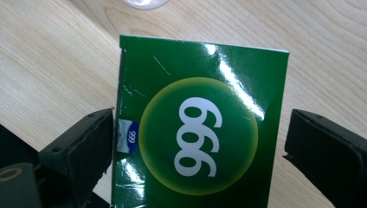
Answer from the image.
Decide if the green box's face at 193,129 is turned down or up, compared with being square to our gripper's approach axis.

up

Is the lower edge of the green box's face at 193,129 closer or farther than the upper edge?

farther

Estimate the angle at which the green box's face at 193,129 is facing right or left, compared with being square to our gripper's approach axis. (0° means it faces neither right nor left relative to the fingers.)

1° left

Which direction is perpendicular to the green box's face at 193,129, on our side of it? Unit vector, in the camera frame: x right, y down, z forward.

x=-0.01, y=0.08, z=-1.00

